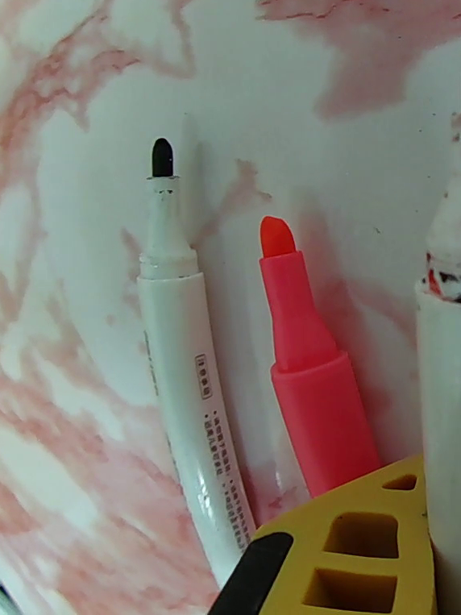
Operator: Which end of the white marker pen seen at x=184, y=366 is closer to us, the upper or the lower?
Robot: The upper end.
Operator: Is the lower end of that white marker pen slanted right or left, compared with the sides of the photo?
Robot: Right.
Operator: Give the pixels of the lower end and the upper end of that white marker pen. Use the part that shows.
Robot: x=245, y=582 and x=163, y=138
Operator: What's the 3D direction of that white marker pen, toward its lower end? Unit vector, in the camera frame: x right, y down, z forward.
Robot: [0.11, 0.98, 0.15]
